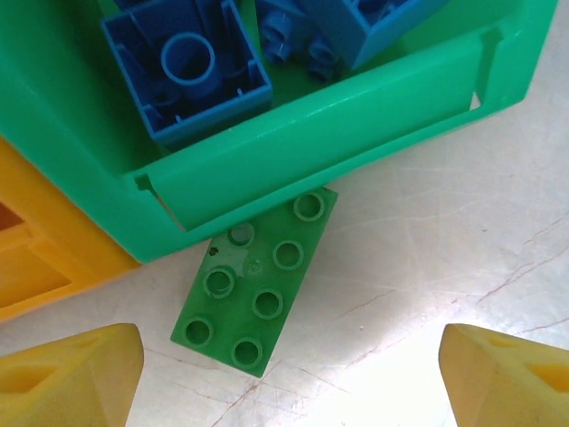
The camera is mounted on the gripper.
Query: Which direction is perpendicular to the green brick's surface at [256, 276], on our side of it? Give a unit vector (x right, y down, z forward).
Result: x=0.01, y=-0.07, z=-1.00
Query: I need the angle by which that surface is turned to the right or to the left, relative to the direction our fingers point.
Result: 1 degree right
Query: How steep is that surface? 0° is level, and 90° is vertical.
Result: 4 degrees
